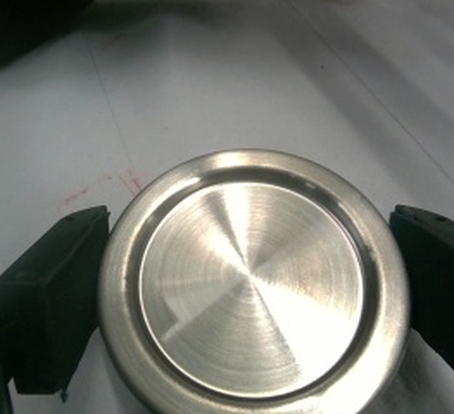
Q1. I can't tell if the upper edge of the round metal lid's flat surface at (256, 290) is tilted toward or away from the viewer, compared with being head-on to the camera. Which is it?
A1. Away from the viewer.

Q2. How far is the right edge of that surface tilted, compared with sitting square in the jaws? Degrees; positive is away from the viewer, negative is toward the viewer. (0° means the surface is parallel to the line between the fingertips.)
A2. -5

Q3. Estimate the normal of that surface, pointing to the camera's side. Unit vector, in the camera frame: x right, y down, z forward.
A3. [-0.05, -0.48, -0.88]

